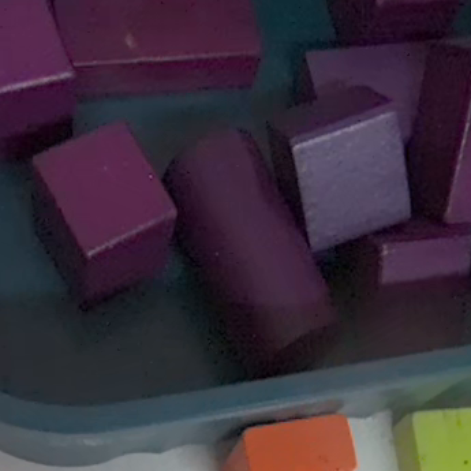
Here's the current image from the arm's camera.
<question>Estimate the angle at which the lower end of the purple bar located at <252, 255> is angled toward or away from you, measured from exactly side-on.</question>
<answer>Toward by 19°</answer>
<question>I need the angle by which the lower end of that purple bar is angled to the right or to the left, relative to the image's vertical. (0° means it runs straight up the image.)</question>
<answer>Right by 23°</answer>
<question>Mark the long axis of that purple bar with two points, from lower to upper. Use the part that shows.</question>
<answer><300, 365> and <201, 137></answer>
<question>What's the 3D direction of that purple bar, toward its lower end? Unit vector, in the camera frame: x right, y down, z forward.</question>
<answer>(0.41, 0.85, -0.34)</answer>
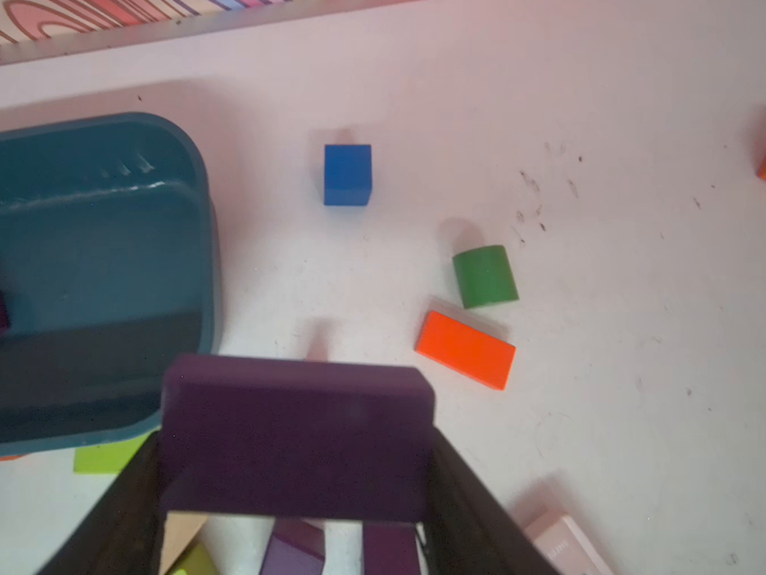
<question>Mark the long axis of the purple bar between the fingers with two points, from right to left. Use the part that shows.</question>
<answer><439, 451> and <153, 434></answer>
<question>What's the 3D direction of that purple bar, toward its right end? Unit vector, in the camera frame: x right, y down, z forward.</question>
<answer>(0.96, 0.06, 0.28)</answer>
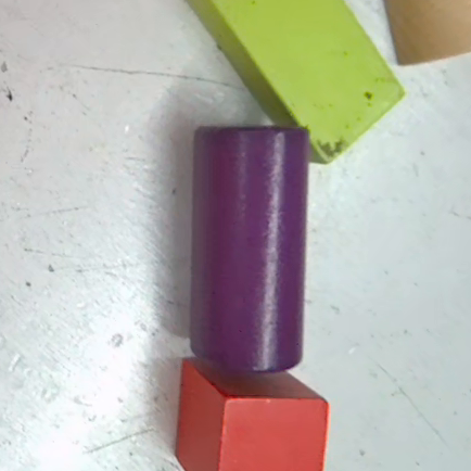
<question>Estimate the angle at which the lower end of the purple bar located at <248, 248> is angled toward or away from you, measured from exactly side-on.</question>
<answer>Away by 9°</answer>
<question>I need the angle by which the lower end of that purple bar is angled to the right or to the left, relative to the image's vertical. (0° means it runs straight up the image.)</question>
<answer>Left by 2°</answer>
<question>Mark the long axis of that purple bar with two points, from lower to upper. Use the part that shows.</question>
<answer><244, 371> and <252, 127></answer>
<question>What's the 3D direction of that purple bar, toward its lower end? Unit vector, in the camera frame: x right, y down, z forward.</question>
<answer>(-0.04, 0.99, 0.14)</answer>
